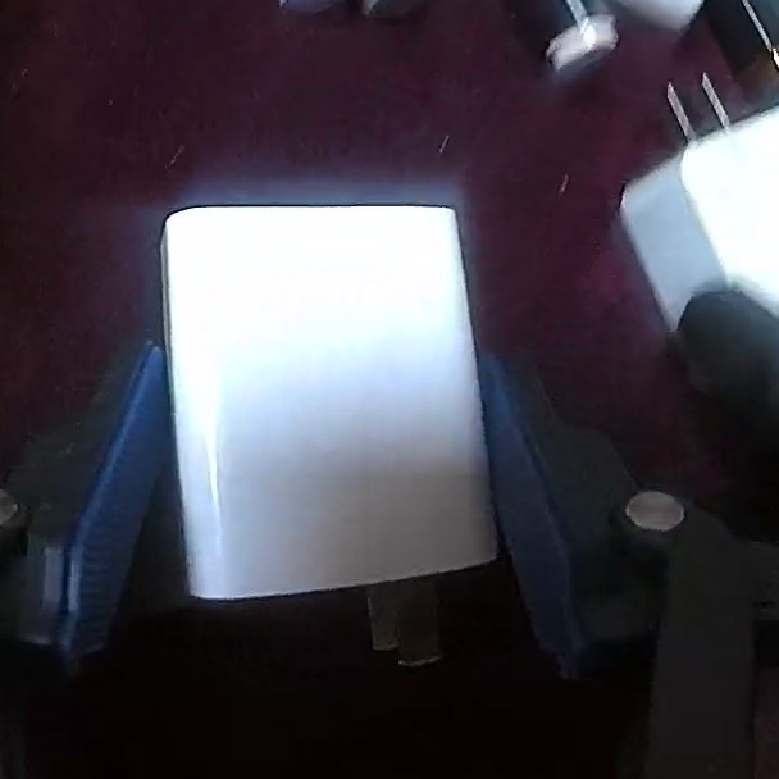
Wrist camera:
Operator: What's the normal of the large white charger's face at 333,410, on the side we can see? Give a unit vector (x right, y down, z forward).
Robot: [0.28, -0.07, -0.96]
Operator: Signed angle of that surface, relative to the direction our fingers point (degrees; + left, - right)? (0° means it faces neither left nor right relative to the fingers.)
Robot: -13
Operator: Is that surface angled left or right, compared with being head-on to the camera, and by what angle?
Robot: Right by 12°
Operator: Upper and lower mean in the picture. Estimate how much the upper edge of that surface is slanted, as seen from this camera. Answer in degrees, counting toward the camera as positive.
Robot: -3
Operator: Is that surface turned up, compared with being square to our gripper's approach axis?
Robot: Yes
